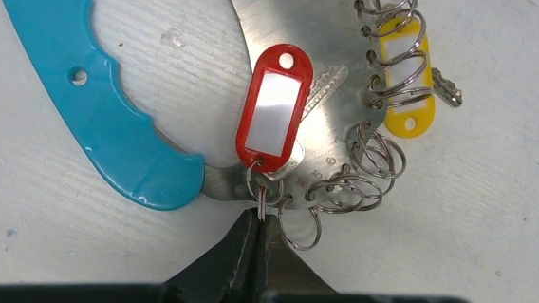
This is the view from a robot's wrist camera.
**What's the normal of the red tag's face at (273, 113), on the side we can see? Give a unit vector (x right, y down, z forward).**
x=0.06, y=0.08, z=-1.00

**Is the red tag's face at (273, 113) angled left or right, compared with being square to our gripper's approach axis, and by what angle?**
Right by 6°.

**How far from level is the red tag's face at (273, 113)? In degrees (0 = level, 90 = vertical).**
5°.

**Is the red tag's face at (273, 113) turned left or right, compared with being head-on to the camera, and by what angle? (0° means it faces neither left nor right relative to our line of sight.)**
Right by 4°.

